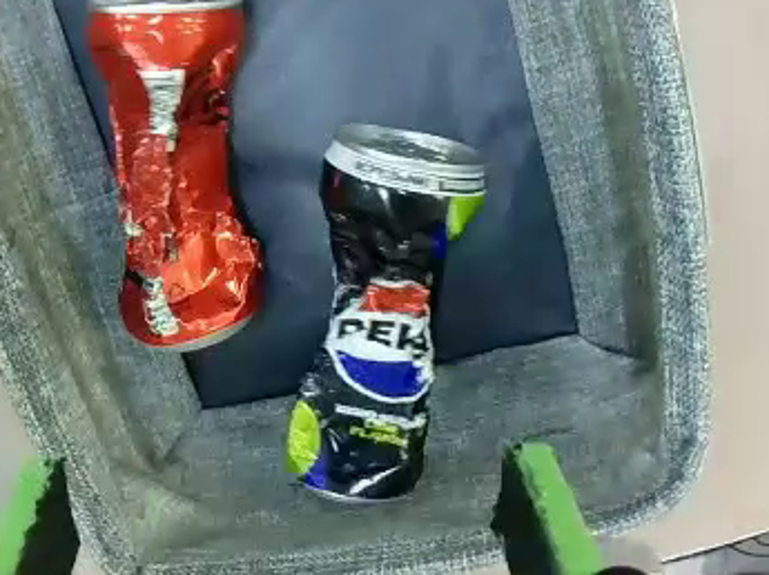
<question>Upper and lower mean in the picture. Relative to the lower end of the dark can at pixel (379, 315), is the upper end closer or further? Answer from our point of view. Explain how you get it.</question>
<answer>Ends: upper (408, 130); lower (346, 500)
Axis, lower to upper (right, down, forward): x=0.15, y=-0.91, z=-0.40
Result: closer</answer>
